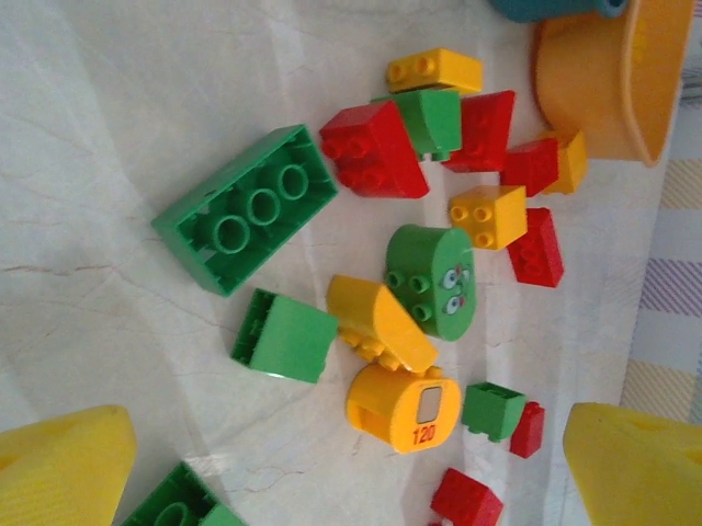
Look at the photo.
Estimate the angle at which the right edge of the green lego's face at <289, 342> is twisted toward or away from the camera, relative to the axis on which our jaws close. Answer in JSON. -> {"direction": "away", "degrees": 43}
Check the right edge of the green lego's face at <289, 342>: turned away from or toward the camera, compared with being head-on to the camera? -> Away
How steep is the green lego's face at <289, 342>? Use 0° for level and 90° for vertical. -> 0 degrees
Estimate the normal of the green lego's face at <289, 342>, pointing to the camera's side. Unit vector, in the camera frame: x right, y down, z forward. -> [0.70, 0.12, -0.71]
